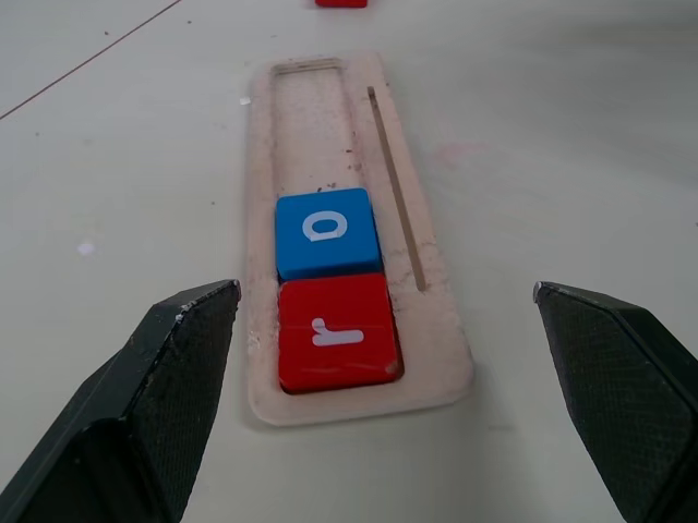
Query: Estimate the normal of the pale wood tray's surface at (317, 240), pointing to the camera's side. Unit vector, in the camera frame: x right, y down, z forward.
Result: x=0.00, y=-0.57, z=-0.82
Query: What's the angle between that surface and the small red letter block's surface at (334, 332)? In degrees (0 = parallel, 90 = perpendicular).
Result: 2 degrees
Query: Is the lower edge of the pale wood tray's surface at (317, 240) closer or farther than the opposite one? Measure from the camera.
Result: Closer
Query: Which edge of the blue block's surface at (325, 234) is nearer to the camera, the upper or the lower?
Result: Lower
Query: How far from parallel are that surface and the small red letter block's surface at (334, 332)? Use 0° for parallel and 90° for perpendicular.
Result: 1 degree
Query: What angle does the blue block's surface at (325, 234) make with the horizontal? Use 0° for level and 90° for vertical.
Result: 2 degrees
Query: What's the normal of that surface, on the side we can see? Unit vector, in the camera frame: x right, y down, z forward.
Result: x=-0.02, y=-0.59, z=-0.81
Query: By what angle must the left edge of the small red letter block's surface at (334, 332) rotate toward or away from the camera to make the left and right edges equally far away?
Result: Turn it 4 degrees toward the camera
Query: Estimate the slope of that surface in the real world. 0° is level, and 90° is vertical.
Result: 2 degrees
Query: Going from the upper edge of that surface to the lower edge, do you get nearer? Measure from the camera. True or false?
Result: True
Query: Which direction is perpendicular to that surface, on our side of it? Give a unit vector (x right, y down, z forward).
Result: x=-0.04, y=-0.58, z=-0.81
